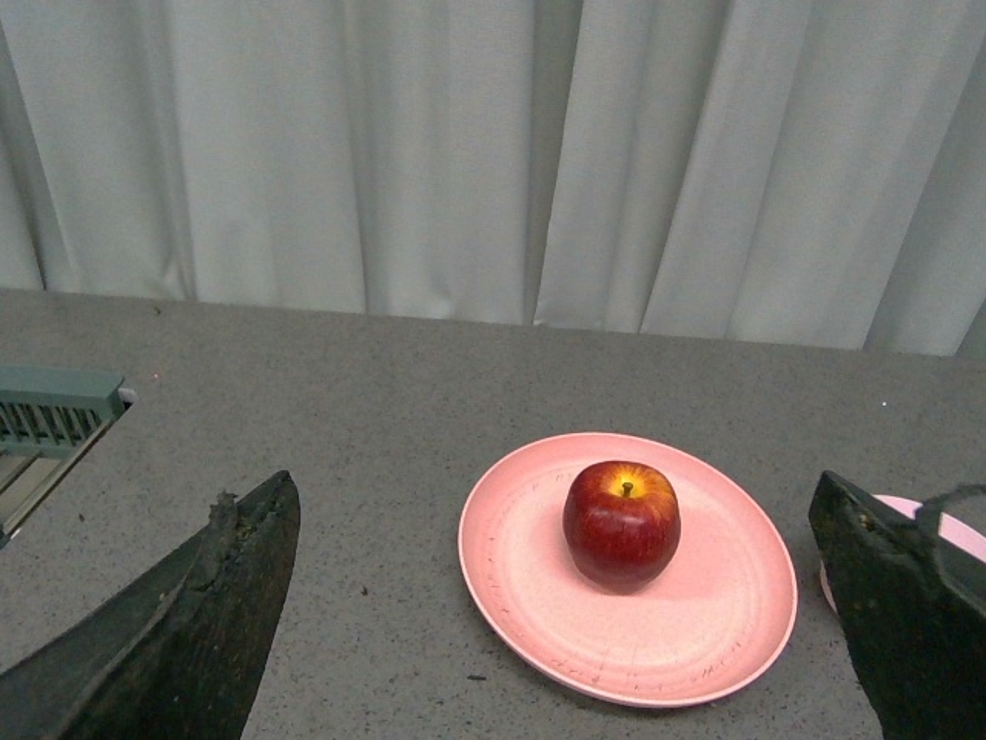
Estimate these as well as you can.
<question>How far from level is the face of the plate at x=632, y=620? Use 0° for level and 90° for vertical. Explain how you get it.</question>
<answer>Normal (right, down, forward): x=0.05, y=-0.80, z=-0.59
Up: x=0.05, y=-0.84, z=-0.54
Result: 4°</answer>
